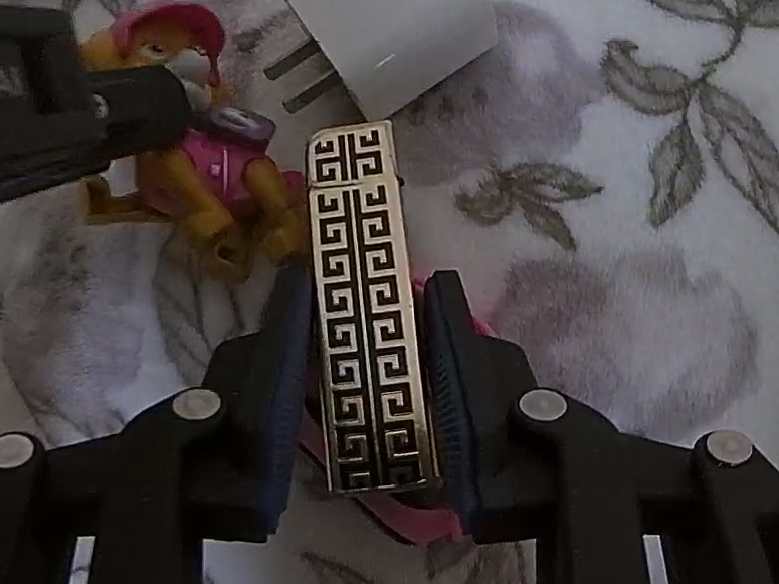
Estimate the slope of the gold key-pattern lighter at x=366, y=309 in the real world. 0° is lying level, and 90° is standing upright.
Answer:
12°
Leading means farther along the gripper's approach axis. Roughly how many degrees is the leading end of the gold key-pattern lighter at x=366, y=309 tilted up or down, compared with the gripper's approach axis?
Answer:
37° up
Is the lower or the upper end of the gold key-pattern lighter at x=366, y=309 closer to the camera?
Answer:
The lower end
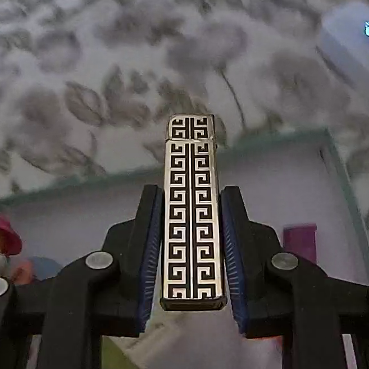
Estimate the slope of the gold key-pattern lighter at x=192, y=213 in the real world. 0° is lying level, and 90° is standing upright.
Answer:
18°
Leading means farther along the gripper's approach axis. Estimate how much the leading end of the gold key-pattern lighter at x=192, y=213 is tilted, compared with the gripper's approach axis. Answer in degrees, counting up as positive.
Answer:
26
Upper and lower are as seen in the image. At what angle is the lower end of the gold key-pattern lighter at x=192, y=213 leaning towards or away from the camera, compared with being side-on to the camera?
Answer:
34° towards the camera
